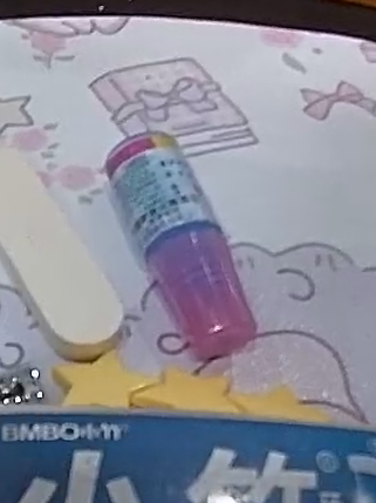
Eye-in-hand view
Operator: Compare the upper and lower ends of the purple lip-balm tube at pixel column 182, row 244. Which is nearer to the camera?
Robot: lower
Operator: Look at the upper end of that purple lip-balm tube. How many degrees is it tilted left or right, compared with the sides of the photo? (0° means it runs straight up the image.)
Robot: 25° left
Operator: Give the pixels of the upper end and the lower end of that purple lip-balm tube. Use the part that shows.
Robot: column 130, row 137 and column 230, row 353
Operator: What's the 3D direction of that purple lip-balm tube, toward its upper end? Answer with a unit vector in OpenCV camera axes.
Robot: (-0.37, -0.86, 0.36)
